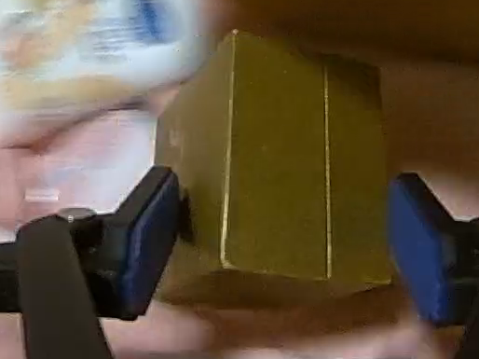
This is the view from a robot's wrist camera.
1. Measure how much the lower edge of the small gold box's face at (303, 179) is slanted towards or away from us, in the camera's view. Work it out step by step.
Normal (right, down, forward): x=0.34, y=-0.18, z=-0.92
Result: Towards by 12°.
